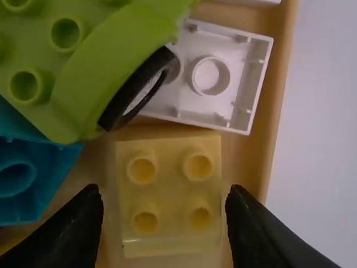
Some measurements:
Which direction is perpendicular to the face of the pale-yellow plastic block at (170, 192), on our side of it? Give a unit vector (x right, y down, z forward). (0.09, 0.23, -0.97)
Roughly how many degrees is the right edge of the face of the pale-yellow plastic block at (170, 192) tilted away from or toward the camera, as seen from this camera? Away from the camera by 4°
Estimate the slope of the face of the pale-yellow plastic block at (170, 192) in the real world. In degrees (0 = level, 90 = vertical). 3°
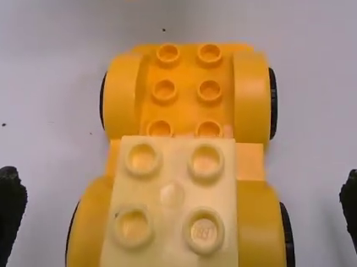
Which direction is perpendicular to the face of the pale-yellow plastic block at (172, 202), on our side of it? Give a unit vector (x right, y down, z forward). (-0.08, -0.39, -0.92)
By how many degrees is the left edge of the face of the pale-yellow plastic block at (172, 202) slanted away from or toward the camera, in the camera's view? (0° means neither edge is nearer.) Away from the camera by 5°
